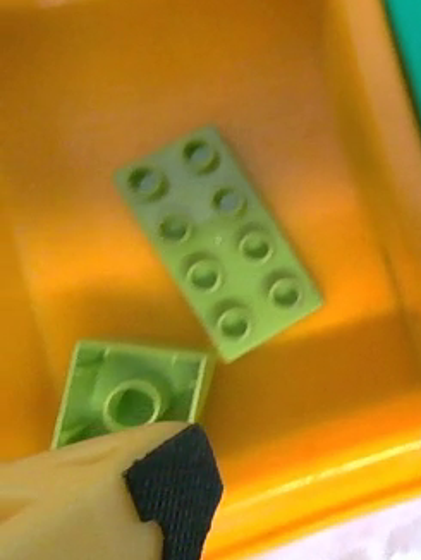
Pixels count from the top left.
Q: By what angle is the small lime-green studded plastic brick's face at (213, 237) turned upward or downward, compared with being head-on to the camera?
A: Upward by 6°.
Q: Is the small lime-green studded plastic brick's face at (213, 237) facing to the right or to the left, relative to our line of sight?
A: To the left.
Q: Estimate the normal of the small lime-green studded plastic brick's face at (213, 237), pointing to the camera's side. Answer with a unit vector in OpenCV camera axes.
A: x=-0.22, y=-0.05, z=-0.97
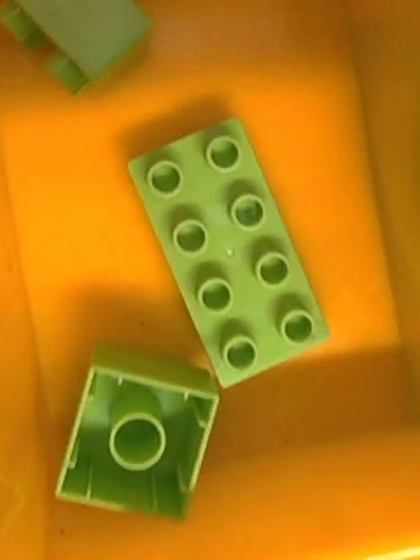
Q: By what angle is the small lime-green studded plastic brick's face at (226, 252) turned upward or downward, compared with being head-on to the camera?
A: Downward by 7°.
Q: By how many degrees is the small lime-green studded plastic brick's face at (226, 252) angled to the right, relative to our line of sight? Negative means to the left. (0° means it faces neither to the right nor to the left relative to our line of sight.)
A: 6
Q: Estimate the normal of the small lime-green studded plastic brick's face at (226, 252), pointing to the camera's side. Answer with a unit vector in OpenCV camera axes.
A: x=0.08, y=0.15, z=-0.98
